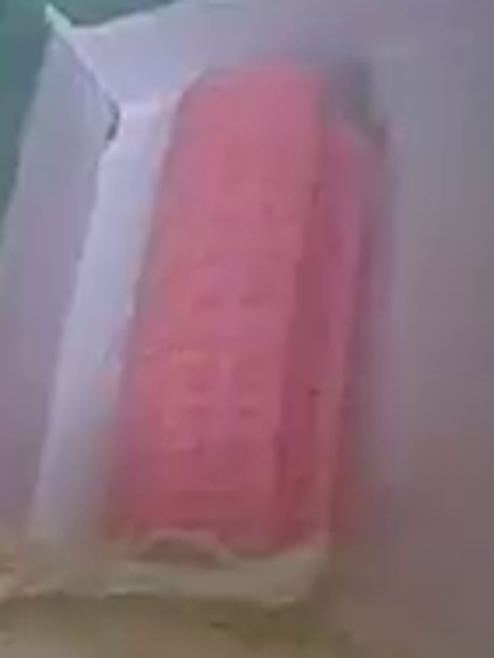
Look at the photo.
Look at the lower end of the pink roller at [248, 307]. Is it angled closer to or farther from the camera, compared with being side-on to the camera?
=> closer to the camera
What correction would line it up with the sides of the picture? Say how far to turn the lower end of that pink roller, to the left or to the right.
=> turn it to the right by 7 degrees
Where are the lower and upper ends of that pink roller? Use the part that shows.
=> [223, 551] and [282, 63]
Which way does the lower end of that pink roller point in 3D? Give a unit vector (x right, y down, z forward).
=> [-0.10, 0.82, -0.56]
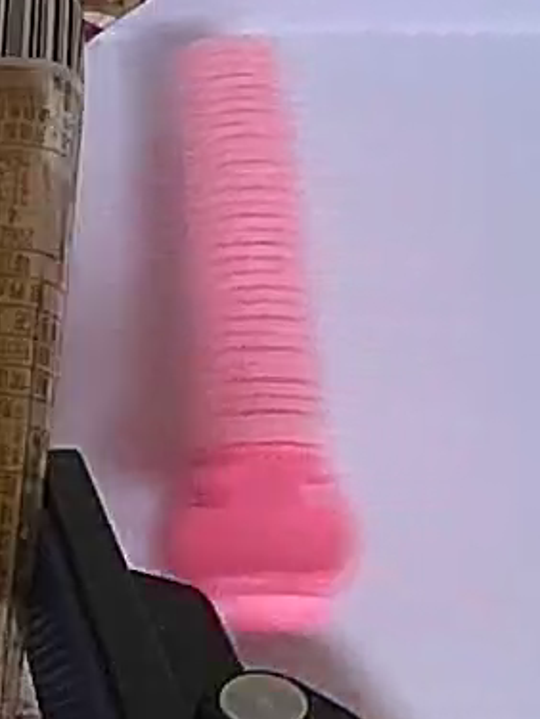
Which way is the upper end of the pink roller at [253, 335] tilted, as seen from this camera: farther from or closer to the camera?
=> farther from the camera
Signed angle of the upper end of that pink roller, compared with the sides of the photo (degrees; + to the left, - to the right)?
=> 4
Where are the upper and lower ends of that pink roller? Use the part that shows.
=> [220, 36] and [267, 635]
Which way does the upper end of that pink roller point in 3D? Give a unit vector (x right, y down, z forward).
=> [-0.08, -0.89, 0.44]
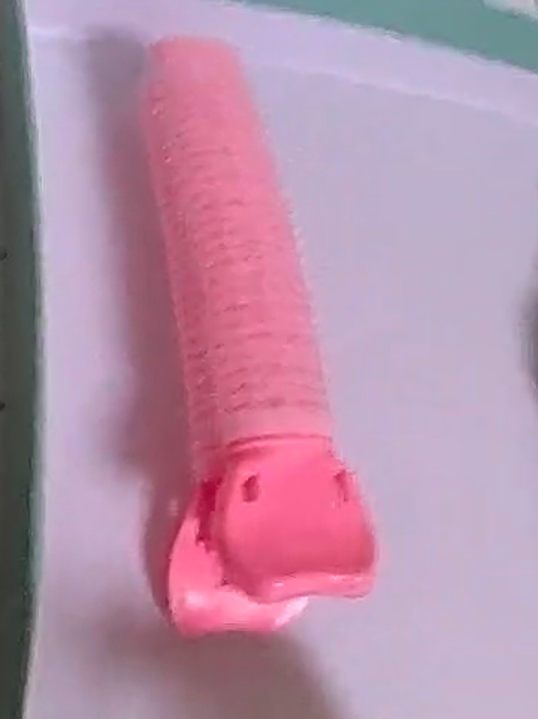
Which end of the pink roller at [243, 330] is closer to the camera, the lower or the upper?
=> the lower end
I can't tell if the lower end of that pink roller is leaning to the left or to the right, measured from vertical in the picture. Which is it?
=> to the right
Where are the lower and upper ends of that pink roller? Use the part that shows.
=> [274, 630] and [169, 37]
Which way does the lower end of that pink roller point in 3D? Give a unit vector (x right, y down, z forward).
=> [0.18, 0.89, -0.41]
